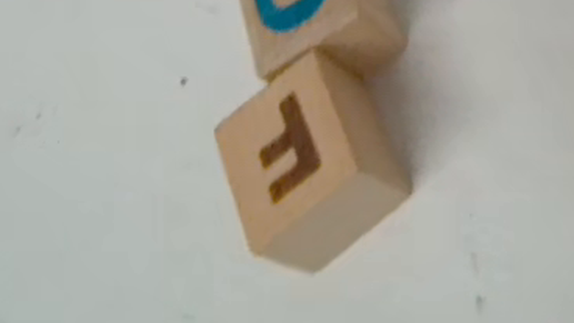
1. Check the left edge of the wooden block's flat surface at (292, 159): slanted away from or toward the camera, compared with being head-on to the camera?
away from the camera
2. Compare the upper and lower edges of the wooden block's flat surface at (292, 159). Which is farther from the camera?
the upper edge
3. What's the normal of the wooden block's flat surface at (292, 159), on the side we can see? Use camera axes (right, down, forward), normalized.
[-0.46, -0.21, -0.86]
